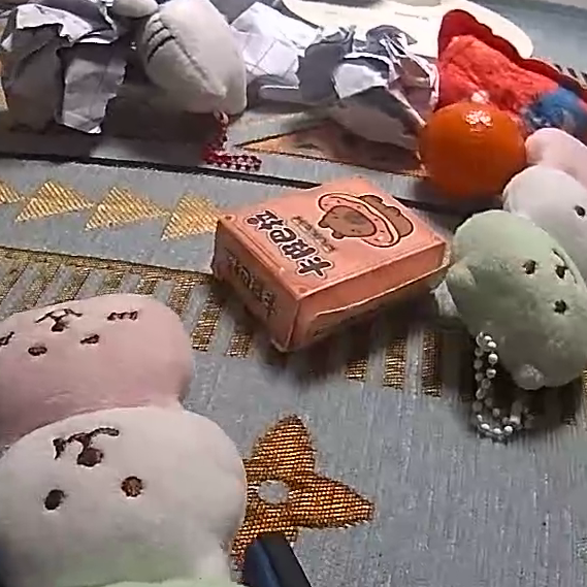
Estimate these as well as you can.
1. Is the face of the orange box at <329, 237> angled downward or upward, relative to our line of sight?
up
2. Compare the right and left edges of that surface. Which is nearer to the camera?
left
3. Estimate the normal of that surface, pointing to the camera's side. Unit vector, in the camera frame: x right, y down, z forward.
x=0.11, y=-0.74, z=-0.67
